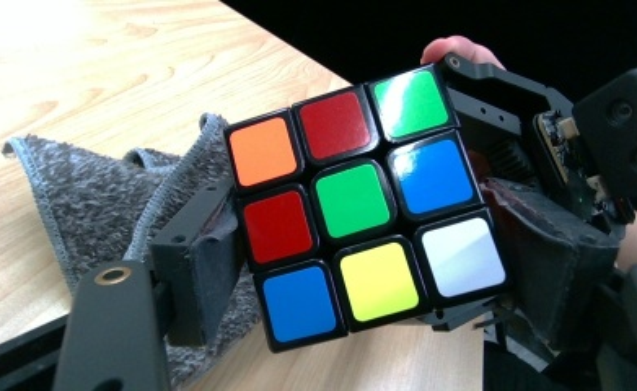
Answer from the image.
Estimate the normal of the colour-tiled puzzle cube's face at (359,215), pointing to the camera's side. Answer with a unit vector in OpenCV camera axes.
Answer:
x=-0.12, y=-0.18, z=-0.98
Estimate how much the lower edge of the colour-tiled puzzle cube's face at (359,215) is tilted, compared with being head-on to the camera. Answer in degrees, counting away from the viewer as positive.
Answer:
-7
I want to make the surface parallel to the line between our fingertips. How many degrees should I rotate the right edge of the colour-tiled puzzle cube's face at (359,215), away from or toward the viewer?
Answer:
turn it away from the viewer by 5°
